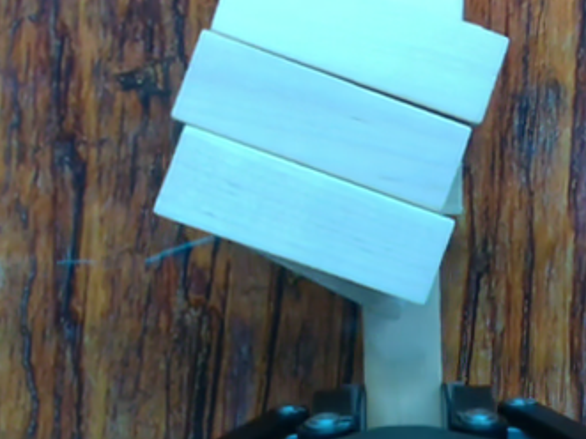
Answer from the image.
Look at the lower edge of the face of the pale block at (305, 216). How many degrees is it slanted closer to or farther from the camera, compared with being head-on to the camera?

Farther by 5°

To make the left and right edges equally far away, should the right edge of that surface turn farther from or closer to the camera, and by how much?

Turn it farther from the camera by 4°

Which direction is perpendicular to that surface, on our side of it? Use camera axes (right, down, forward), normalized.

[-0.09, 0.09, -0.99]

